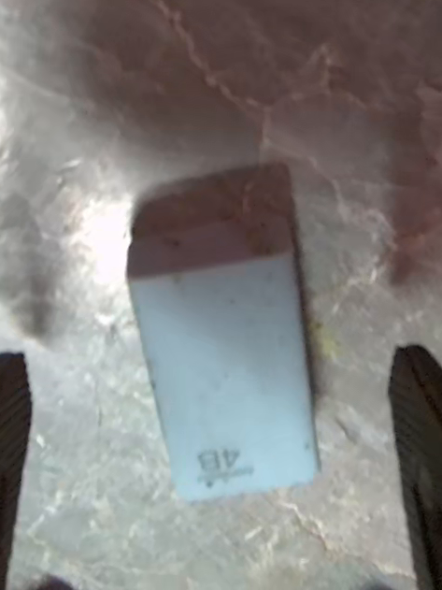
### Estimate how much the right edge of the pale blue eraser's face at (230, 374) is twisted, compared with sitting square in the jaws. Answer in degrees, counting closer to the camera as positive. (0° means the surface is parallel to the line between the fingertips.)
-3

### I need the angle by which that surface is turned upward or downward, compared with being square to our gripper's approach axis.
Up by 7 degrees

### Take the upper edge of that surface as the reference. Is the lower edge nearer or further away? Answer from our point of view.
Further away

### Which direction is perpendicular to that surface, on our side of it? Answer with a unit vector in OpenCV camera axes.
x=0.07, y=0.67, z=-0.74

